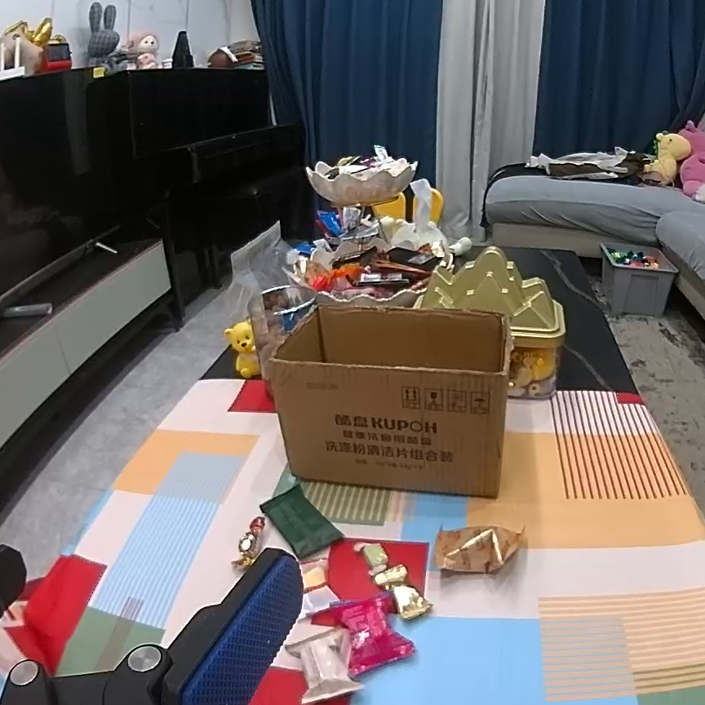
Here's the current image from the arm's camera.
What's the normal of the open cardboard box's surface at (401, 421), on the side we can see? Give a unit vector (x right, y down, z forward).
[-0.30, 0.48, -0.83]
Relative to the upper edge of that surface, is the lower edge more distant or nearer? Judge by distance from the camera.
more distant
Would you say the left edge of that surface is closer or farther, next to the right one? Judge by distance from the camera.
farther
